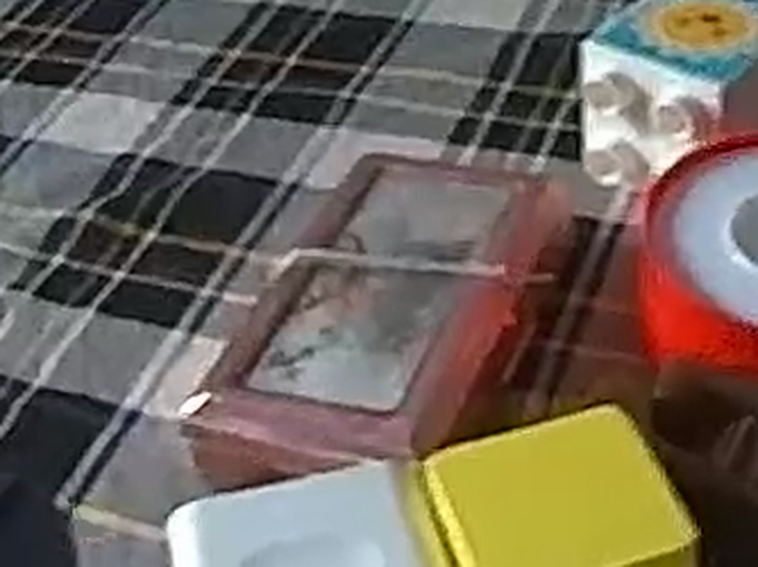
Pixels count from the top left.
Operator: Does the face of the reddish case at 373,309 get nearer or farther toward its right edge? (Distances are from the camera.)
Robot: Nearer.
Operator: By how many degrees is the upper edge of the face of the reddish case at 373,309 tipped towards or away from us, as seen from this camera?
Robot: 49° away.
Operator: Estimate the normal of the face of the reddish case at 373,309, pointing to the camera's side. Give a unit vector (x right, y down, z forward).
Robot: (-0.16, -0.75, -0.64)
